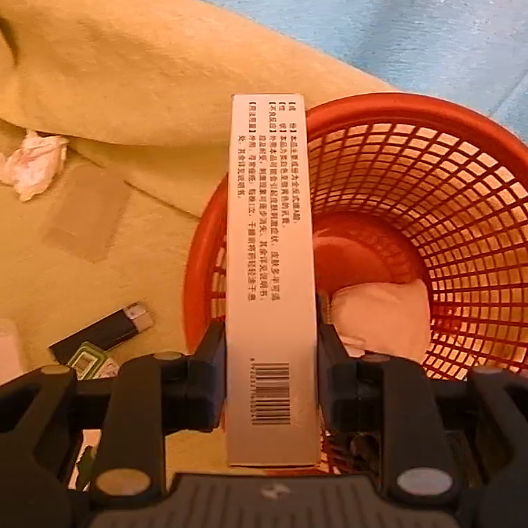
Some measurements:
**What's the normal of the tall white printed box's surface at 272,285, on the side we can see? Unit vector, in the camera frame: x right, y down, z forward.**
x=-0.02, y=-0.27, z=-0.96

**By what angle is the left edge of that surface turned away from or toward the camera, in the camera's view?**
0 deg.

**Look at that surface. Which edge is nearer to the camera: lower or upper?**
The lower edge.

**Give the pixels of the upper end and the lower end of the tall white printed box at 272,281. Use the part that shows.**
273,93 and 271,468

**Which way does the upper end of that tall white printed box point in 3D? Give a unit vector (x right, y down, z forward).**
x=0.01, y=-0.96, z=0.27

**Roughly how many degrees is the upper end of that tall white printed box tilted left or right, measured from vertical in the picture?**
0 deg.

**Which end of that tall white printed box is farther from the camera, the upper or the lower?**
The upper end.

